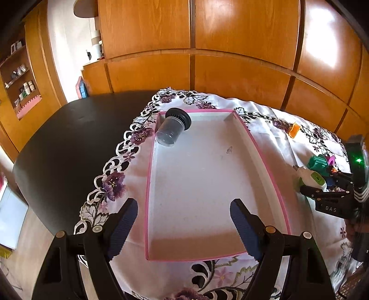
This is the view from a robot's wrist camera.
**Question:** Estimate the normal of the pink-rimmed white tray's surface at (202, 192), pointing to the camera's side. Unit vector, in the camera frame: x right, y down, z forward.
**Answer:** [-0.02, -0.70, -0.72]

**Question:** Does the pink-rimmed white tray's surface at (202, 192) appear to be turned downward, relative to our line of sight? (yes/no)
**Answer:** no

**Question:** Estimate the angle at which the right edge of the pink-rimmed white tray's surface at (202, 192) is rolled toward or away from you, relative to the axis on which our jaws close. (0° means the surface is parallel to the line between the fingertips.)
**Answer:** 2 degrees toward me

